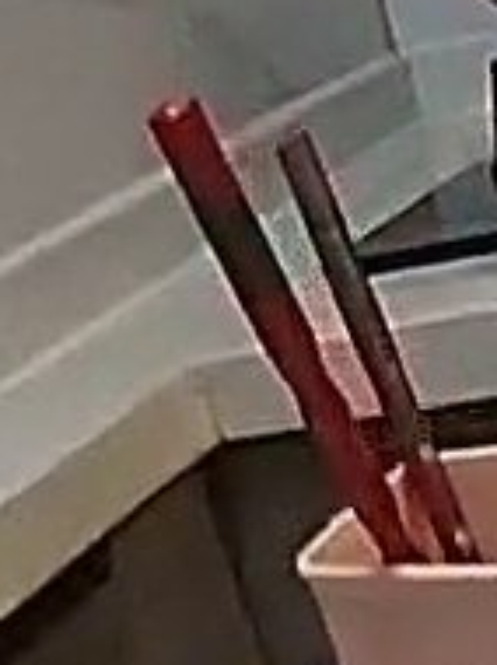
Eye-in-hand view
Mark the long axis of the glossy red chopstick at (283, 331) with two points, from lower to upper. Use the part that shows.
(403, 561) and (167, 100)
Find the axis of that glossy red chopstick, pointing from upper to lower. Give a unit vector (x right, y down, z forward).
(0.42, 0.77, 0.48)
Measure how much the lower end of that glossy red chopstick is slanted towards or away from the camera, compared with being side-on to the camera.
29° away from the camera
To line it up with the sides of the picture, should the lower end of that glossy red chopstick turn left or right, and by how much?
turn it 27° left
